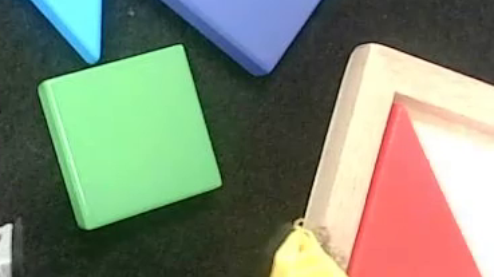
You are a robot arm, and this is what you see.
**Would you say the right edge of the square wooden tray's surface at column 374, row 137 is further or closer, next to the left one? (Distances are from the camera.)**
further

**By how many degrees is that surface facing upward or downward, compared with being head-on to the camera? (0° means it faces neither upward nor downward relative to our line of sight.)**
upward by 2°

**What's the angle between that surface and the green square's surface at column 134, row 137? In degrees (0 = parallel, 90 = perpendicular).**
1°

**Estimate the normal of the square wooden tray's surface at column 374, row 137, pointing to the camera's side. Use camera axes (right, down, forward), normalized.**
x=0.47, y=-0.03, z=-0.88

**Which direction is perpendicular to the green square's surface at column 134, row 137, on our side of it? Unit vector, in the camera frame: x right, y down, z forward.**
x=0.45, y=-0.02, z=-0.89

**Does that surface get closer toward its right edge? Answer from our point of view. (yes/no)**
no

